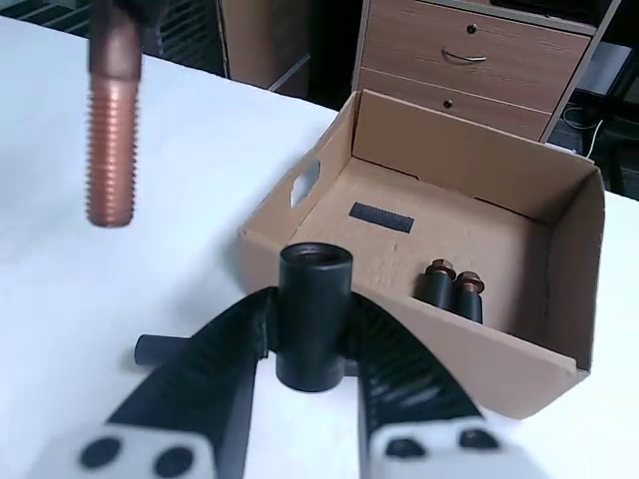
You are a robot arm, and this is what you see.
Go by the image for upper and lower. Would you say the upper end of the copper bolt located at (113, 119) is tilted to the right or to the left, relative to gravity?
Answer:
Right
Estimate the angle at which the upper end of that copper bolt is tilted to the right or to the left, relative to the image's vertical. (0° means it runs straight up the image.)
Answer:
2° right
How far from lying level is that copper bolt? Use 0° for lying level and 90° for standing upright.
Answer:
54°
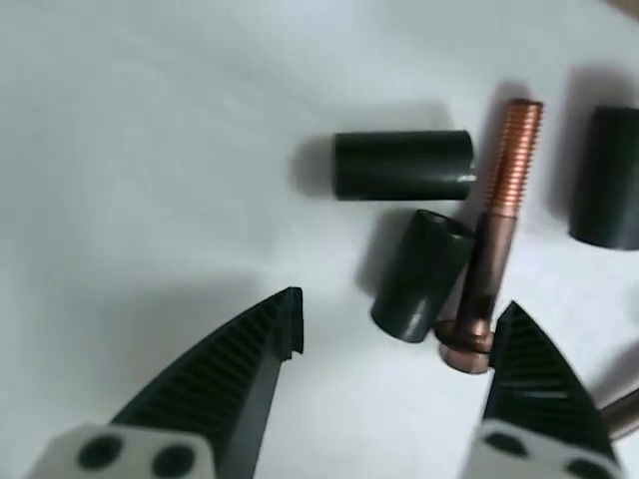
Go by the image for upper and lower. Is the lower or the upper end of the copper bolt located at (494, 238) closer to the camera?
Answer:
Upper
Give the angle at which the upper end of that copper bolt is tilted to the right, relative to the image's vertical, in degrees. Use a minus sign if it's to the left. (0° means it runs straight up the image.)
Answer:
15
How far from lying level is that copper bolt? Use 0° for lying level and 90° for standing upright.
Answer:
1°
